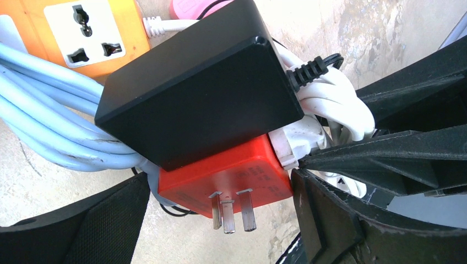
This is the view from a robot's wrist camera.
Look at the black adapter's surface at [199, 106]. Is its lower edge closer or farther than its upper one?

Farther.

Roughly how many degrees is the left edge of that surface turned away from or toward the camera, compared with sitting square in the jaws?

7° toward the camera.

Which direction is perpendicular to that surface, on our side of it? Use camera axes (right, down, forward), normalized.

x=0.11, y=0.73, z=-0.67

